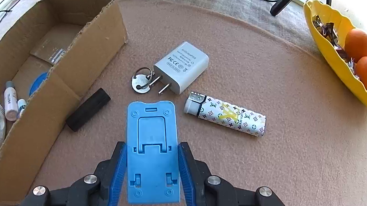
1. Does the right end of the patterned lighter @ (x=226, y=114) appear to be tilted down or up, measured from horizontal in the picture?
down
